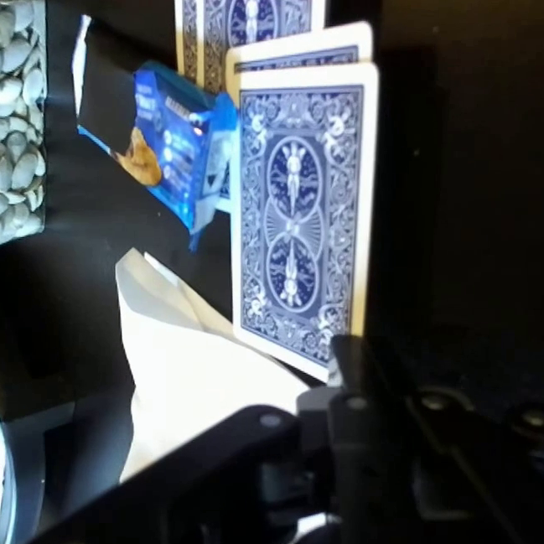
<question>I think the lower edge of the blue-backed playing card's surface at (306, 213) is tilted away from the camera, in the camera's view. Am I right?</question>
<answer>Yes.</answer>
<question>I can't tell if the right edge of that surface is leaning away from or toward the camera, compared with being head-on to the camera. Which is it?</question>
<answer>Toward.</answer>
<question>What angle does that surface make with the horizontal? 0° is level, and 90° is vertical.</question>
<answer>0°.</answer>
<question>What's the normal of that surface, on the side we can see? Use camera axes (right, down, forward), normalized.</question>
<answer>(-0.74, 0.17, -0.65)</answer>
